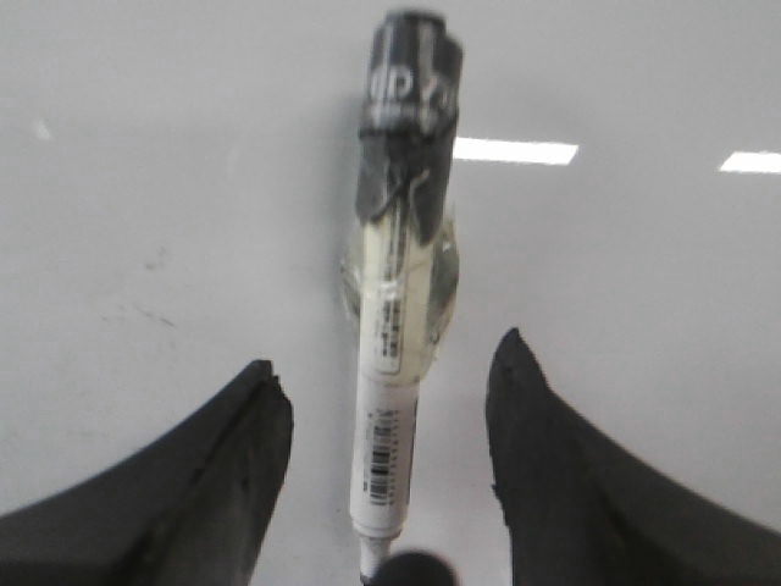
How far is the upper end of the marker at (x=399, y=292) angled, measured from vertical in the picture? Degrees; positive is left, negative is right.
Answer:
-5
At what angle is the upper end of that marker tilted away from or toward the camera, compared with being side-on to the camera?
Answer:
22 degrees toward
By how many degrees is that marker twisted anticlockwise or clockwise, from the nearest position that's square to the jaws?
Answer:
2 degrees clockwise
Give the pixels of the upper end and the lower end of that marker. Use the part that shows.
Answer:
(x=421, y=11) and (x=375, y=583)
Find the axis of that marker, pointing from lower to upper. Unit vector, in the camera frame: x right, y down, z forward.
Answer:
[0.07, -0.95, -0.30]
